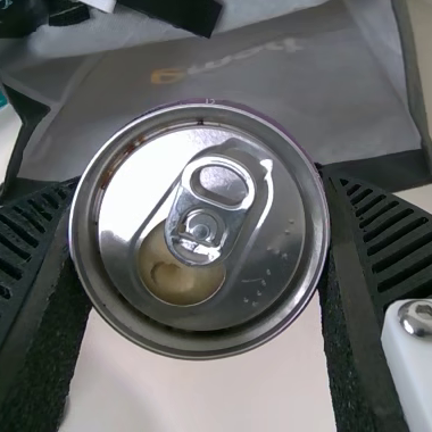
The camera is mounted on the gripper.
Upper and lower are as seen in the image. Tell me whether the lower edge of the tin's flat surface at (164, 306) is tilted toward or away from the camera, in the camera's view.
away
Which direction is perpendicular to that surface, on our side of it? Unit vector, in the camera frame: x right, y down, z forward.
[-0.04, 0.09, -0.99]
